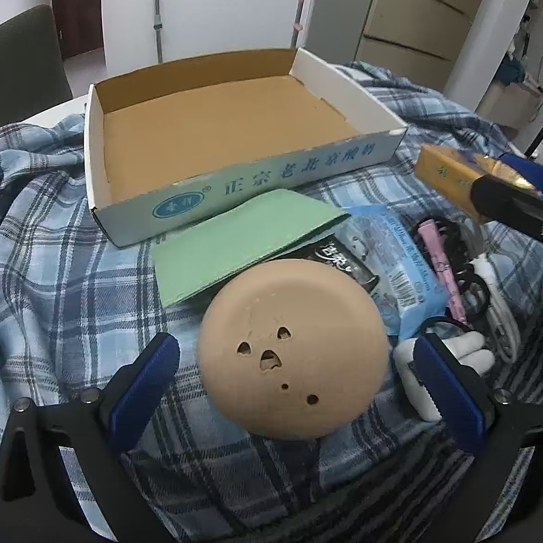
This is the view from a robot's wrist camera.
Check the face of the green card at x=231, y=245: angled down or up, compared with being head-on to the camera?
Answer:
Up
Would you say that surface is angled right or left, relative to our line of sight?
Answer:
Left
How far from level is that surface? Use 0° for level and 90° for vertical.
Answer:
30°
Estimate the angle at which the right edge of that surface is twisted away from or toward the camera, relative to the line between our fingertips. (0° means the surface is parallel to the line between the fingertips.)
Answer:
12° toward
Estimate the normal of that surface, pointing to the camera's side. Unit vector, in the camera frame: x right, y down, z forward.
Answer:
x=-0.25, y=-0.78, z=-0.58
